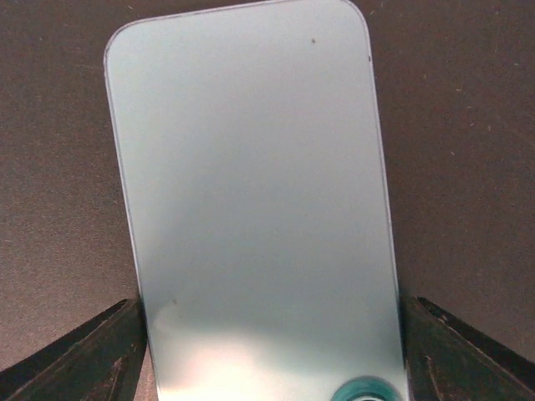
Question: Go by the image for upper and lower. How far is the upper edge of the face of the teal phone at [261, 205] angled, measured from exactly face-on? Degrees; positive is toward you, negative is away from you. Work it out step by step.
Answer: Normal (right, down, forward): x=0.00, y=0.03, z=-1.00
Result: 3

